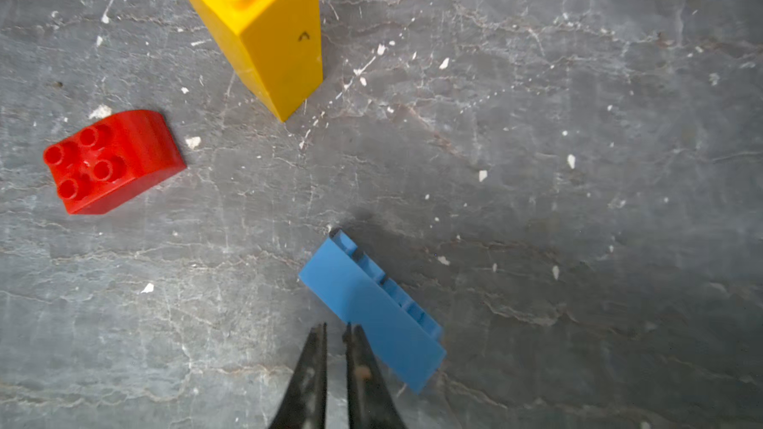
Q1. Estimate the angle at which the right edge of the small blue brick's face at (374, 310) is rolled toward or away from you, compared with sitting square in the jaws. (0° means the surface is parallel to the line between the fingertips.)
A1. 7 degrees toward

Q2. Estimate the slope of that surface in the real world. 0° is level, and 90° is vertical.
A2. 9 degrees

